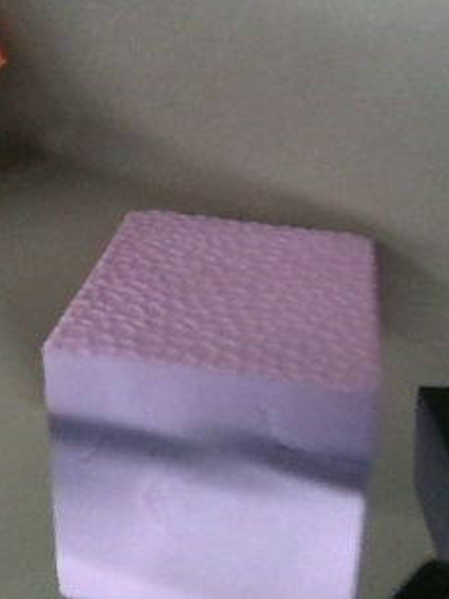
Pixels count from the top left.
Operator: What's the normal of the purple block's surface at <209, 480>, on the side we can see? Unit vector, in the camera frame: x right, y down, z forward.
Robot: (-0.15, 0.50, -0.86)
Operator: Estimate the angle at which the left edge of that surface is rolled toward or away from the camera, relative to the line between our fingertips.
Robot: Away by 8°.
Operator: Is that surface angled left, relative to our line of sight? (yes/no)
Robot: Yes.
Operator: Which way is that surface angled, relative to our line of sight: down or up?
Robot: Down.
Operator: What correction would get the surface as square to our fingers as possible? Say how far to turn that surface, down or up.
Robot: Turn it up by 13°.
